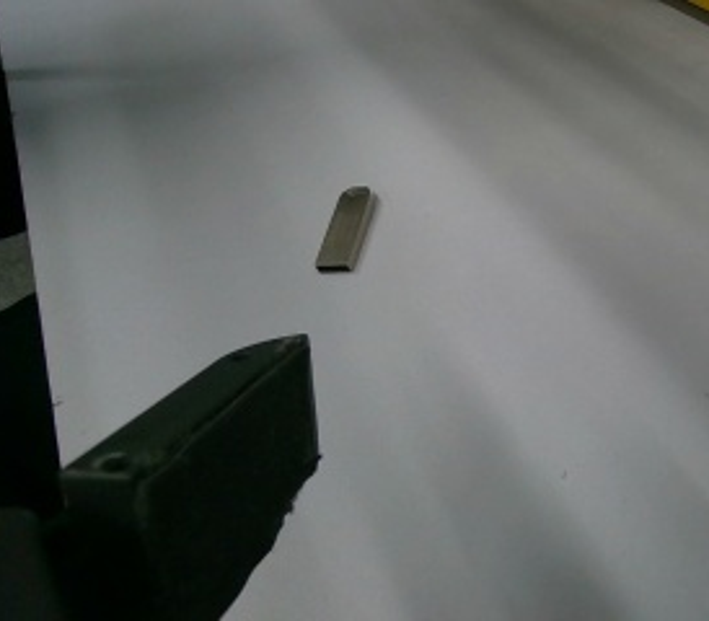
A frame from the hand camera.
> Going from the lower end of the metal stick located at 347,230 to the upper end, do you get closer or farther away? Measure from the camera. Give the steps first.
Ends: upper 364,185; lower 330,275
Axis, lower to upper (right, down, forward): x=0.26, y=-0.82, z=0.52
Result: Farther away.
